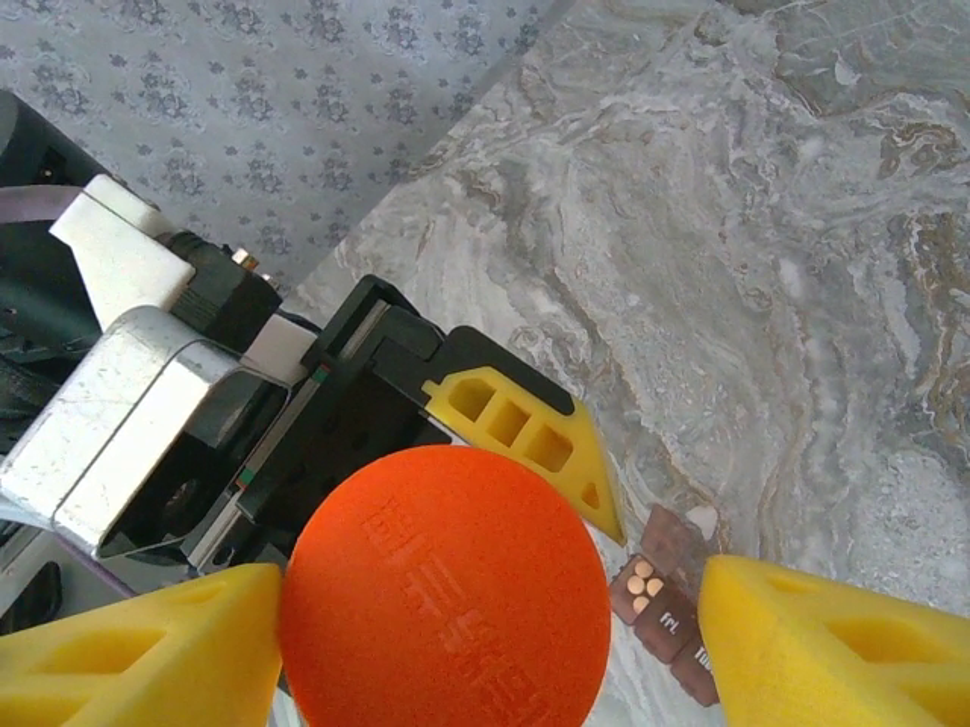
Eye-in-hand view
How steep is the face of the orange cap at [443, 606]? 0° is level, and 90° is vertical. 31 degrees
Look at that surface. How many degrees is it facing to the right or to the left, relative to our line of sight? left by 6 degrees
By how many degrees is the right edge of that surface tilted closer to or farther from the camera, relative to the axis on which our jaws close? closer by 2 degrees
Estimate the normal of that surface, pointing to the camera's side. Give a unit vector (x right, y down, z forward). (-0.04, -0.26, -0.96)
